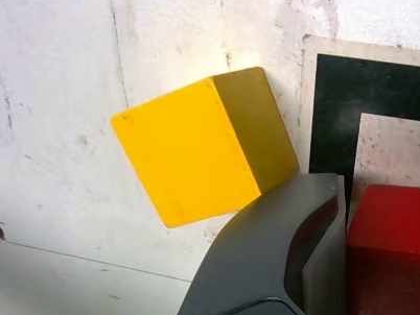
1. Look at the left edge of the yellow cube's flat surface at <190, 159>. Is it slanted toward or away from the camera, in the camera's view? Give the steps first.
Normal (right, down, forward): x=-0.45, y=0.25, z=-0.85
Result: away
